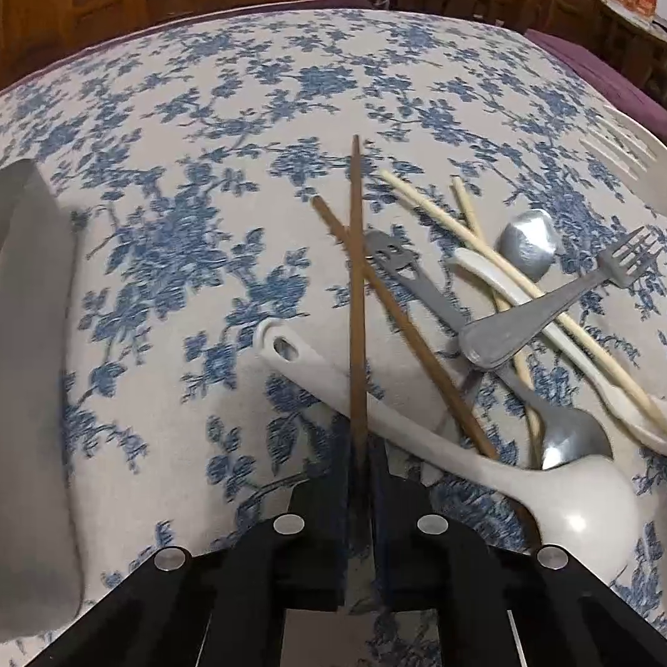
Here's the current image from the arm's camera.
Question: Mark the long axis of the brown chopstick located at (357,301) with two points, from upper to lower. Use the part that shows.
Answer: (355,135) and (359,468)

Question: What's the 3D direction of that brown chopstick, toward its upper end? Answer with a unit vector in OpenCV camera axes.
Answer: [0.02, -0.87, 0.50]

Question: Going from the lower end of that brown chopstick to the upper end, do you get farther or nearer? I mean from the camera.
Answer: farther

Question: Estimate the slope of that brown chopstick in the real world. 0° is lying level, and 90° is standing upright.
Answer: 2 degrees

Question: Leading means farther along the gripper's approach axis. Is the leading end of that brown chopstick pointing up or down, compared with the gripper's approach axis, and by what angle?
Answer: 48 degrees up

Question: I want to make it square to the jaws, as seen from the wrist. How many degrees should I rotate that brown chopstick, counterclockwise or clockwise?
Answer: turn it 1 degree clockwise

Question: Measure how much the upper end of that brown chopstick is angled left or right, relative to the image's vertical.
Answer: 1 degree left

